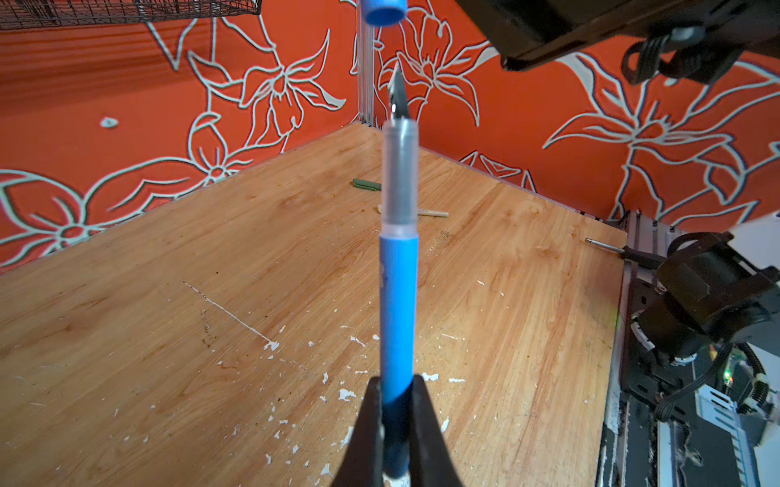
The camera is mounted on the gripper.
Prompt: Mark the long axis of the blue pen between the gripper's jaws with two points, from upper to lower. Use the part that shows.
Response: column 400, row 63 and column 396, row 477

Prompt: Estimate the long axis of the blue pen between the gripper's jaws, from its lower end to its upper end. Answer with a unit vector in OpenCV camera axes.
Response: x=0.01, y=-0.98, z=-0.19

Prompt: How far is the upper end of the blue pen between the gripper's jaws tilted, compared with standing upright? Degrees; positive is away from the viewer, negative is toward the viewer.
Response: 33

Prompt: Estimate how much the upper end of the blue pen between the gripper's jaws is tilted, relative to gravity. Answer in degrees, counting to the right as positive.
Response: -7

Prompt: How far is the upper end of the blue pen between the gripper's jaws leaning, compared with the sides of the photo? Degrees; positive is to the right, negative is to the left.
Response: 1

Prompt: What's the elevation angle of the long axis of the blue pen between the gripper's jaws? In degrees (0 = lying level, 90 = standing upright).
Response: 56 deg

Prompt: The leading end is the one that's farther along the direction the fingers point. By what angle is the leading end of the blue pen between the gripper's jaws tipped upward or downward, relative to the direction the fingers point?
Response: 72 deg up

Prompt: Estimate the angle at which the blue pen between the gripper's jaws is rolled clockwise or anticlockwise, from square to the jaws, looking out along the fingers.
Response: 1 deg clockwise

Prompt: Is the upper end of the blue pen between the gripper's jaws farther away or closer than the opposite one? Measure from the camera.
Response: closer

